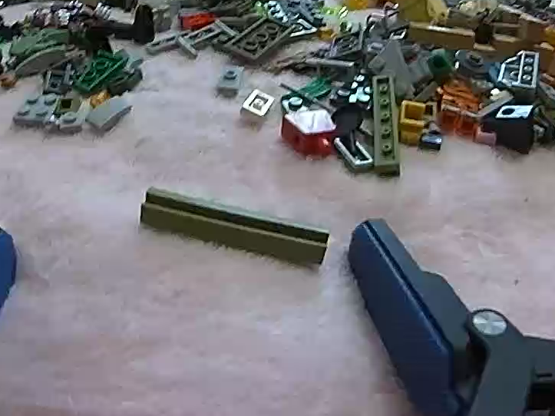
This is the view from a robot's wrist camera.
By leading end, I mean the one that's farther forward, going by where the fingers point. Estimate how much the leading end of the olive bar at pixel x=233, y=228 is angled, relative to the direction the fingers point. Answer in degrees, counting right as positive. -67
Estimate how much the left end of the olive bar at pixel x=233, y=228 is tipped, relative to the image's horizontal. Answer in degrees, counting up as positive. 15
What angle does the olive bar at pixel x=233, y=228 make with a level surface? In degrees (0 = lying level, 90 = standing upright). 2°
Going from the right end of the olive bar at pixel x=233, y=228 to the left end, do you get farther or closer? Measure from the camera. Farther
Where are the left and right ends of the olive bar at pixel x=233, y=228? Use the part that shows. x=141, y=201 and x=326, y=251
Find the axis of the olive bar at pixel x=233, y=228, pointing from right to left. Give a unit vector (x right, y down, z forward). x=-0.96, y=-0.24, z=0.11
